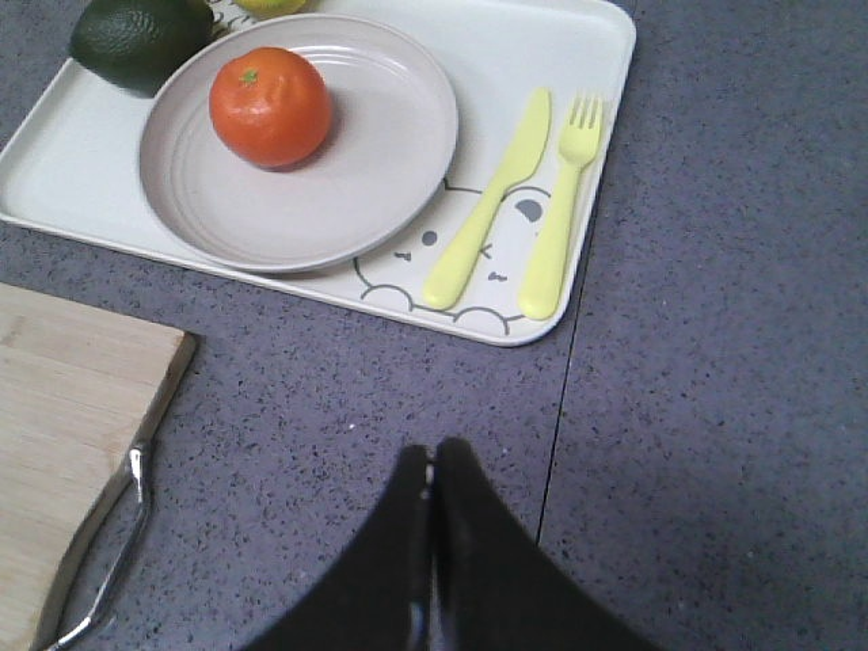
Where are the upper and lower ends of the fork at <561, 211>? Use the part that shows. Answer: <590, 96> and <534, 319>
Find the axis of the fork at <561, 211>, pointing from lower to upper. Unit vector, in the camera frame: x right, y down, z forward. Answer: (0.28, -0.87, 0.41)
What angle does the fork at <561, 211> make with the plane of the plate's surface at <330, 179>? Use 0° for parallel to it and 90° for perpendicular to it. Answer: 0°.
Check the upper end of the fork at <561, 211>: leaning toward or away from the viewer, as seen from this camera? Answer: Away from the viewer.
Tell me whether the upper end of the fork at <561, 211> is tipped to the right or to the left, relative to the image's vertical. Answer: To the right.
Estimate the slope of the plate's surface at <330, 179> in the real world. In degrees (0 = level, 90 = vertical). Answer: 1°.
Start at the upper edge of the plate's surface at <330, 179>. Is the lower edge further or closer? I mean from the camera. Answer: Closer.
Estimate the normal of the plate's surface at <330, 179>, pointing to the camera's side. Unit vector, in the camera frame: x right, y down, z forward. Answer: (-0.06, -0.44, -0.90)
